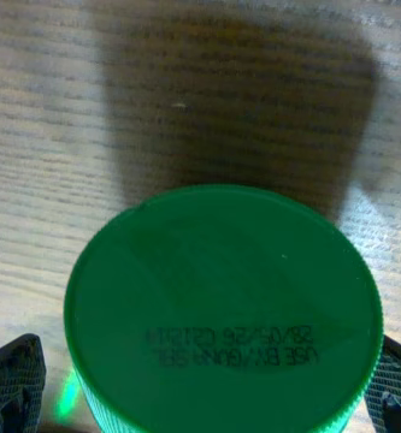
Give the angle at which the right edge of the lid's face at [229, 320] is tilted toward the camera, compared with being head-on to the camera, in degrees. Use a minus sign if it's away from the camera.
-5

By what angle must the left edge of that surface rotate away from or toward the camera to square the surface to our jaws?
0 degrees

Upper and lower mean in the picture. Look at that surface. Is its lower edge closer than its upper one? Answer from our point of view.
Yes

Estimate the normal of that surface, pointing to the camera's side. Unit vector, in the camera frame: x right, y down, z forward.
[0.01, -0.43, -0.90]

